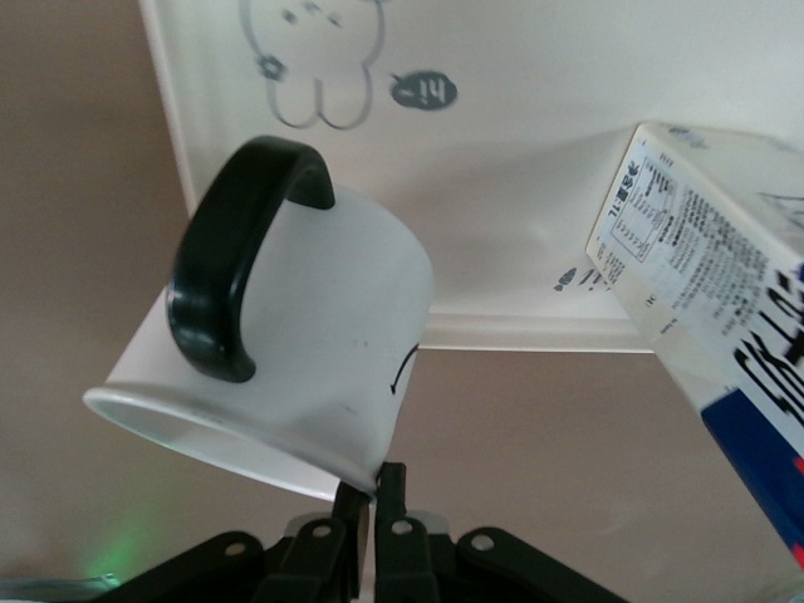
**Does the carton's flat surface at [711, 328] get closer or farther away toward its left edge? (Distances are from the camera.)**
farther away

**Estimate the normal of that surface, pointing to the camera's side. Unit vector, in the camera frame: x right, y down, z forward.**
(-0.97, -0.01, -0.23)

